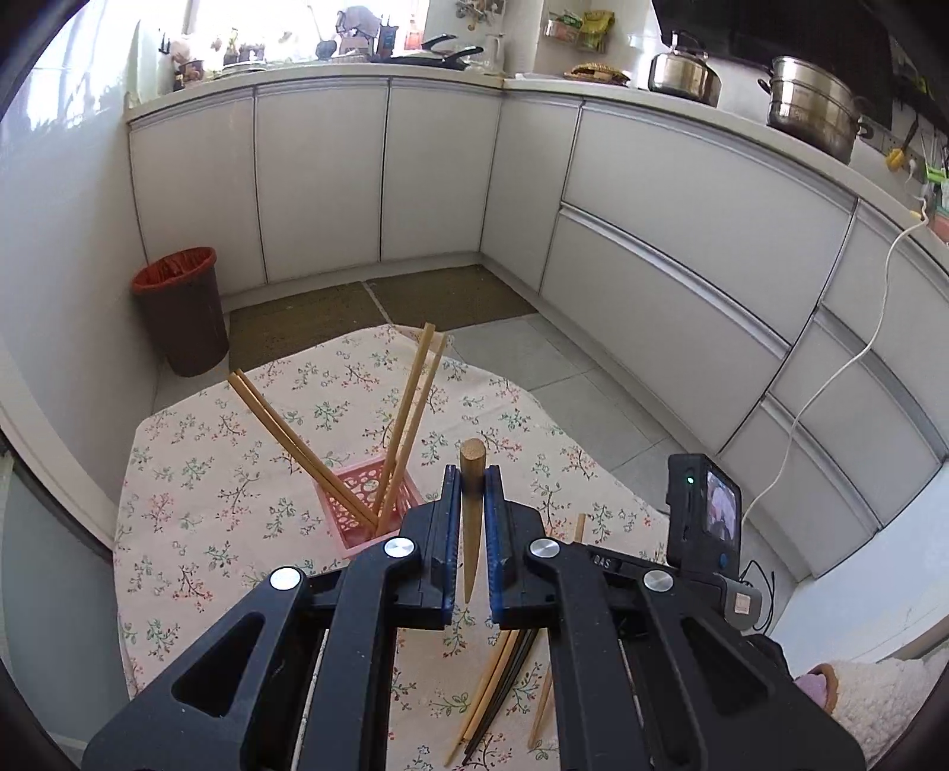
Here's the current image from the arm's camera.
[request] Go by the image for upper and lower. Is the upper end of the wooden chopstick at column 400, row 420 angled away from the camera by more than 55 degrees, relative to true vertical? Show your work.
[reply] Ends: upper column 430, row 323; lower column 374, row 517
Axis, lower to upper (right, down, forward): [0.31, -0.94, -0.12]
Up: [0.13, -0.74, -0.66]
Result: No.
